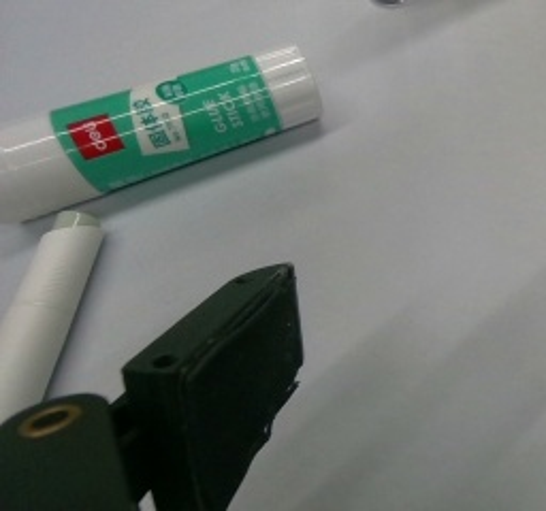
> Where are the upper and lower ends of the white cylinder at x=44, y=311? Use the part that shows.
x=77, y=213 and x=6, y=420
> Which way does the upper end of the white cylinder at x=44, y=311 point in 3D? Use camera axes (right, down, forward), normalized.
(0.09, -0.90, 0.43)
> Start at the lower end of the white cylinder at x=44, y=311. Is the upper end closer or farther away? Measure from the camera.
farther away
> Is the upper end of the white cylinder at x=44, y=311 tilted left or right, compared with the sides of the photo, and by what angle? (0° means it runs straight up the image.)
right by 19 degrees
